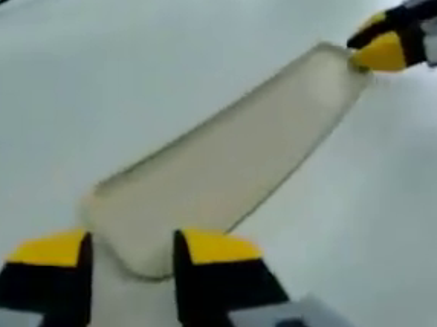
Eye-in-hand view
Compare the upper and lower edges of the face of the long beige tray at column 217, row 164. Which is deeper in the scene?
Upper.

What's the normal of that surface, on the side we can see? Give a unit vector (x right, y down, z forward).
[0.15, -0.62, -0.77]

